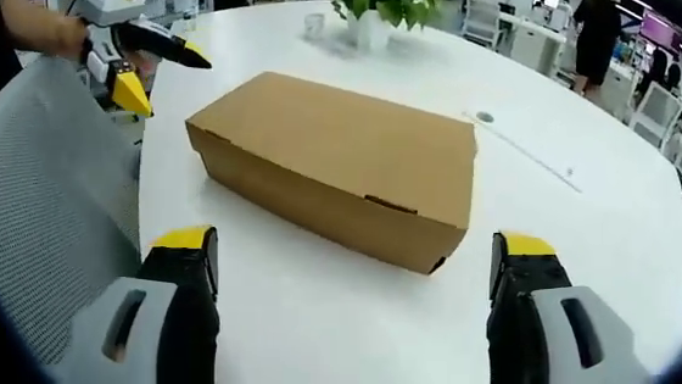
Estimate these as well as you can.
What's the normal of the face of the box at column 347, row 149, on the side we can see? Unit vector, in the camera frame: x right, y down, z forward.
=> x=0.04, y=-0.66, z=-0.75
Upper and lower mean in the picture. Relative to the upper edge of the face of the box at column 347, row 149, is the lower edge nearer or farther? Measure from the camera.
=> nearer
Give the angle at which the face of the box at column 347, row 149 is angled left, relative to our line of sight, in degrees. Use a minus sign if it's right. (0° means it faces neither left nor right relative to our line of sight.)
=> -5
